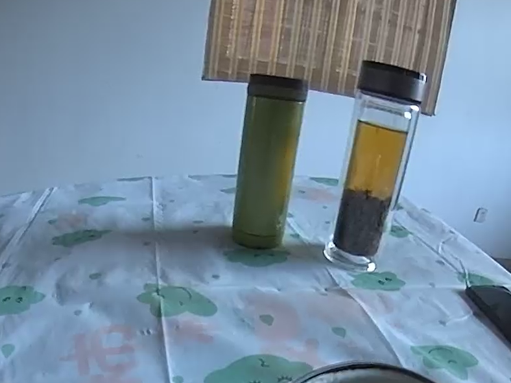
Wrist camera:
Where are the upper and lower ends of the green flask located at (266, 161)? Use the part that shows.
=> (280, 75) and (254, 249)
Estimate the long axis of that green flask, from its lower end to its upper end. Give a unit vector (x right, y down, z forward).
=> x=0.12, y=-0.95, z=-0.27
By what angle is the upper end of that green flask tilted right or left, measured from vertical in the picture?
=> 8° right
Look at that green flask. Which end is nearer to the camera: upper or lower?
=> The upper end
